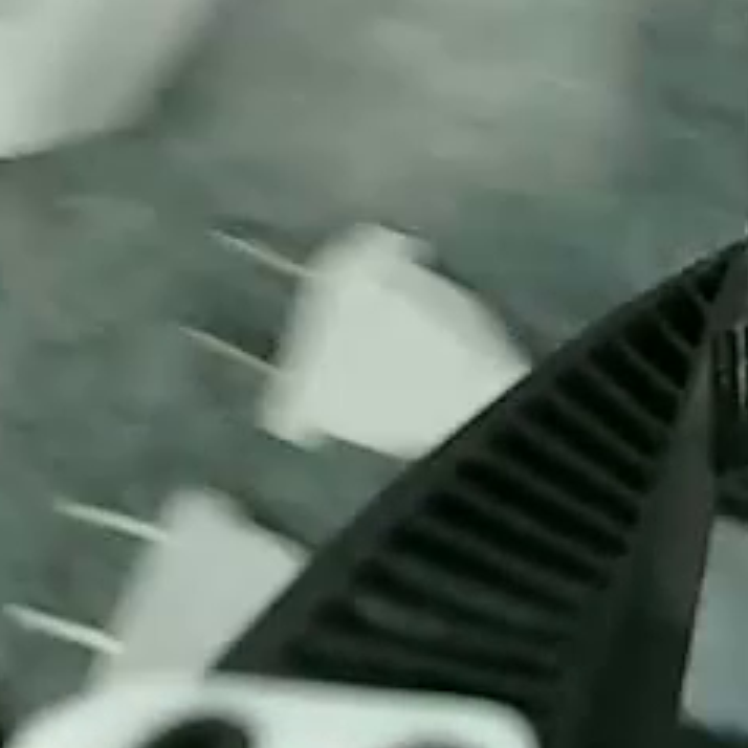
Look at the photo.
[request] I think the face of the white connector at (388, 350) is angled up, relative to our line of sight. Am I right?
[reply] no
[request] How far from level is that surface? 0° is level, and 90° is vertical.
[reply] 0 degrees
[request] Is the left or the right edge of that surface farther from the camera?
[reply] left
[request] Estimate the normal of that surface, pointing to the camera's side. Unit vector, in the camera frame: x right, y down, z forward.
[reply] x=-0.50, y=0.29, z=-0.82
